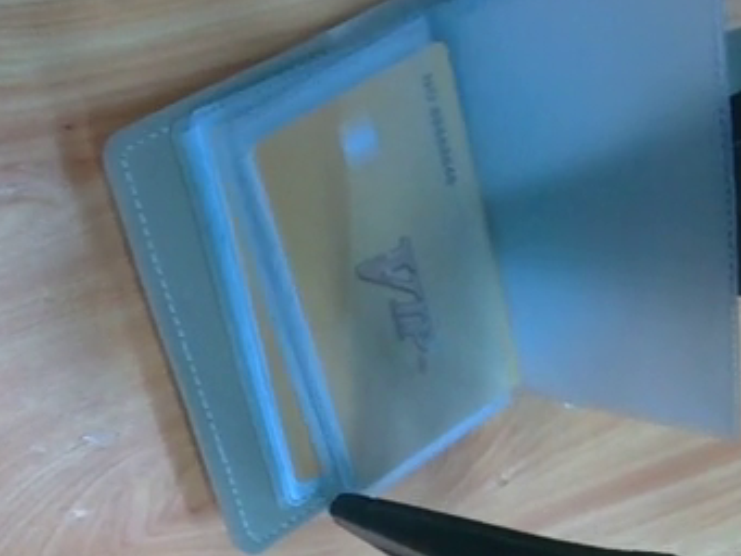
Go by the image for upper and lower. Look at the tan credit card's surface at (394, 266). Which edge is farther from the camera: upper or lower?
Lower.
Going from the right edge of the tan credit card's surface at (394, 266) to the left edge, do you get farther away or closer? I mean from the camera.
Closer.
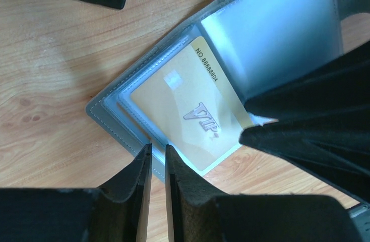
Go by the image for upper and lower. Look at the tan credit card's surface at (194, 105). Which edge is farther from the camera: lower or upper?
Lower.
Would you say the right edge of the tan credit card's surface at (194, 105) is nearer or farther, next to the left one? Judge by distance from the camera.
Farther.
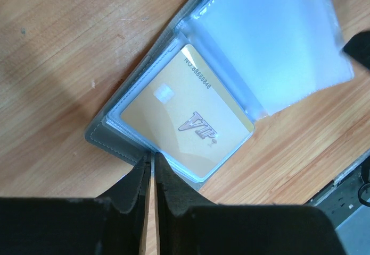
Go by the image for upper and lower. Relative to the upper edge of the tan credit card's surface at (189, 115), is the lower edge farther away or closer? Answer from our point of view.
Farther away.
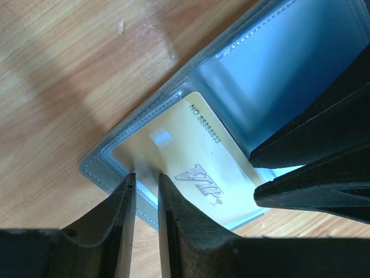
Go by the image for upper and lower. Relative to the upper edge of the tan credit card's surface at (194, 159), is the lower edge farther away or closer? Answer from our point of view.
Farther away.
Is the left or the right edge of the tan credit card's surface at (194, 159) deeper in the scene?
Right.
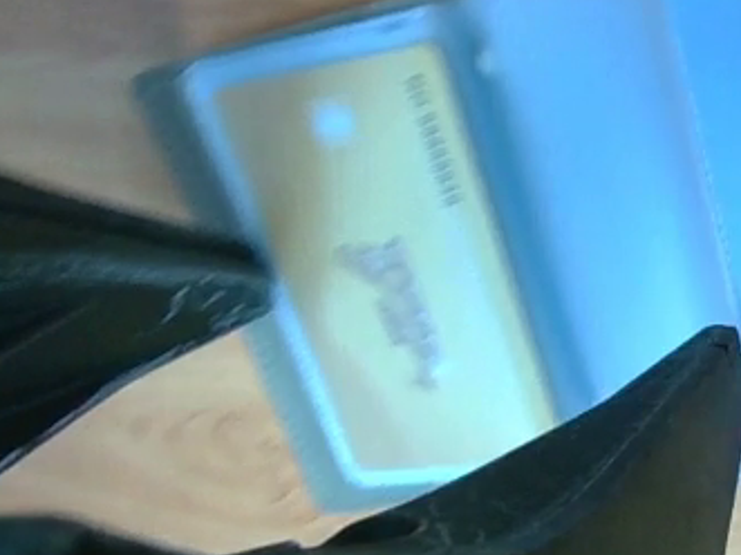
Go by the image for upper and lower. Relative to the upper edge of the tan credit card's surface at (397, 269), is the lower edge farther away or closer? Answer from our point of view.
Farther away.
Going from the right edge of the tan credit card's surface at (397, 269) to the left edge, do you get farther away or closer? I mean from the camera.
Farther away.
